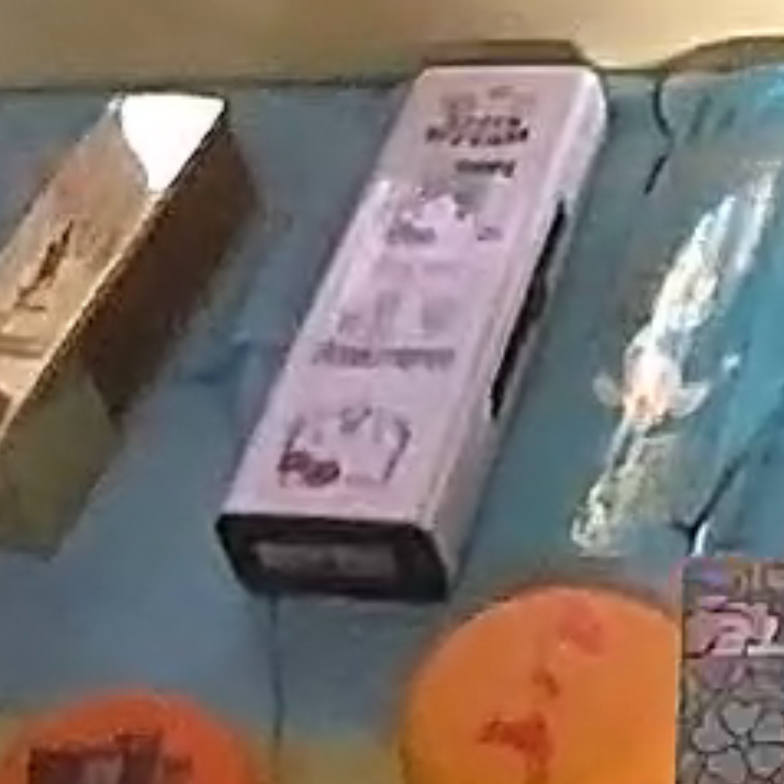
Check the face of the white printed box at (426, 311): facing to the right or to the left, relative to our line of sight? left
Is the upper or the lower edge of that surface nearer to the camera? lower
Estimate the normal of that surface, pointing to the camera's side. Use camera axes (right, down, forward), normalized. [-0.25, -0.69, -0.68]
